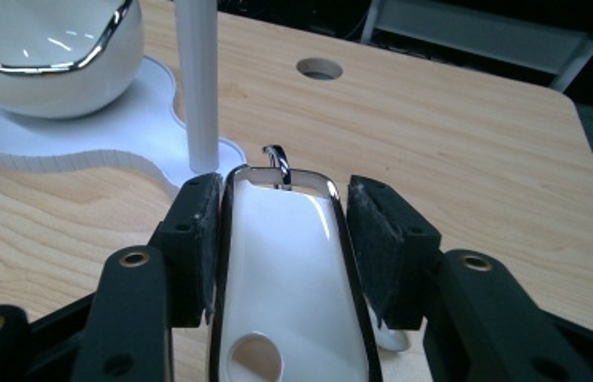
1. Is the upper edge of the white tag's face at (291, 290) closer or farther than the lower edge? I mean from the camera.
farther
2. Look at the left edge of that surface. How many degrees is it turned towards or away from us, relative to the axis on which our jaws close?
1° towards
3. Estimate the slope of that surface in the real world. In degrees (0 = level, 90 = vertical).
2°
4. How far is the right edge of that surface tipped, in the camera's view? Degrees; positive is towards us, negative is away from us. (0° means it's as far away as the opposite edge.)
-7
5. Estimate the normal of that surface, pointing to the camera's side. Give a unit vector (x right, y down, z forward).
x=0.12, y=-0.66, z=-0.75
